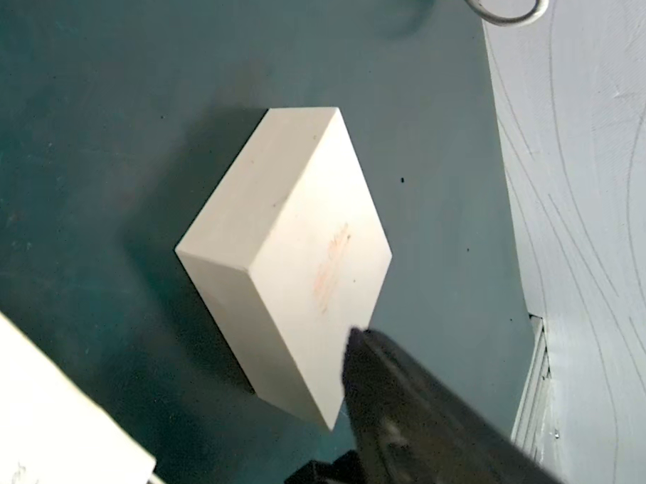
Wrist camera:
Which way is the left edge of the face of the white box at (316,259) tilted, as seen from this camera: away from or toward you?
Toward.
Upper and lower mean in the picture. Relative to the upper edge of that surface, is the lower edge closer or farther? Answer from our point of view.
Farther.
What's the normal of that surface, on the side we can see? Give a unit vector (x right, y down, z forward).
x=0.88, y=0.12, z=-0.45
